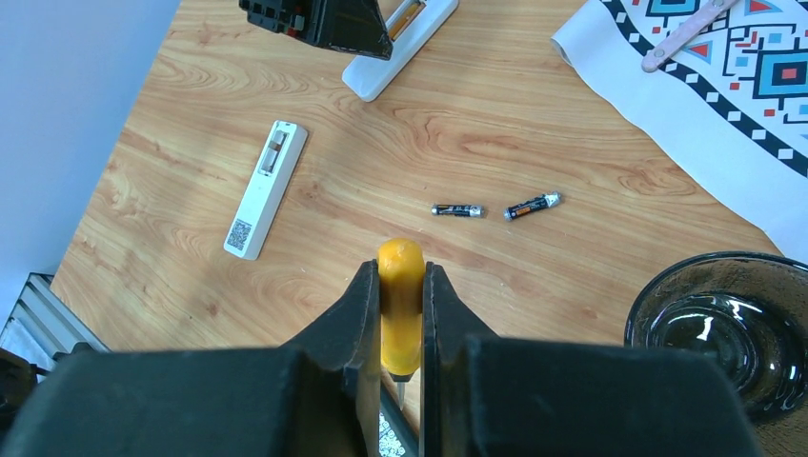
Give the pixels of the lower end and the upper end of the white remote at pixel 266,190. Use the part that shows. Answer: 240,257 and 292,123
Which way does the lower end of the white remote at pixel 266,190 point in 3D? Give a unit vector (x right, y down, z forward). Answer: (-0.32, 0.94, -0.11)
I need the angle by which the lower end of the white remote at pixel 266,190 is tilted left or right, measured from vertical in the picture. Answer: Left by 21°.
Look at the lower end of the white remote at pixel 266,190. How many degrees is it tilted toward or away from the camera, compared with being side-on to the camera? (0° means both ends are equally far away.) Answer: Toward the camera by 5°.
